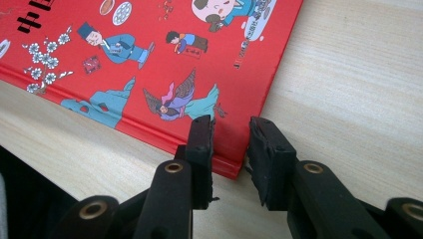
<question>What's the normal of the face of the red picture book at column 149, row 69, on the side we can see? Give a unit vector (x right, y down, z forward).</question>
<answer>(-0.20, -0.20, -0.96)</answer>
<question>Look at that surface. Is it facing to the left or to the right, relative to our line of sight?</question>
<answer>Left</answer>
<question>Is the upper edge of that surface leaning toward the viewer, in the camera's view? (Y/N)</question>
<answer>N</answer>
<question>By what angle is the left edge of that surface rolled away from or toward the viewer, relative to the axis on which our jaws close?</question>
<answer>12 degrees away</answer>
